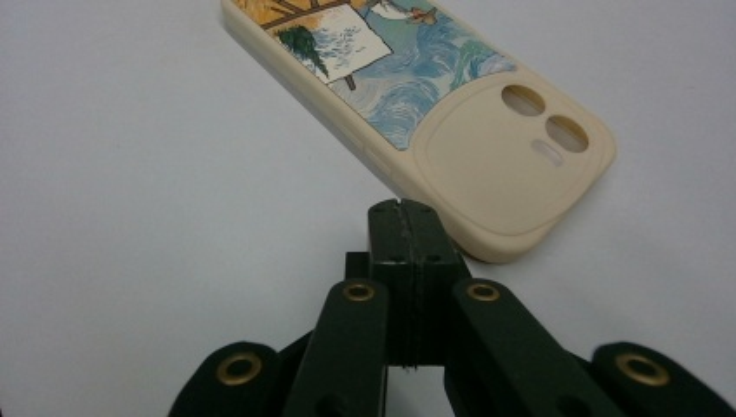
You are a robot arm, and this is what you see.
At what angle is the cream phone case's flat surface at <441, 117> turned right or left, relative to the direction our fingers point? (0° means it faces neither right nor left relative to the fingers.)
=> Right by 6 deg.
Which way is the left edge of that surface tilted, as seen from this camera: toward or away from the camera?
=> Toward.
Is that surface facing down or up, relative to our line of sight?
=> Up.
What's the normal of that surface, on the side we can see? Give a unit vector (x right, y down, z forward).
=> (0.08, -0.46, -0.88)
